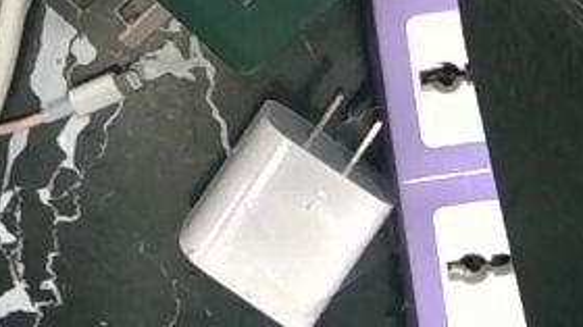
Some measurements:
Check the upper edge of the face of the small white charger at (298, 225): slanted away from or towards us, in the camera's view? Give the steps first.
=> Normal (right, down, forward): [-0.02, 0.32, -0.95]
Result: towards
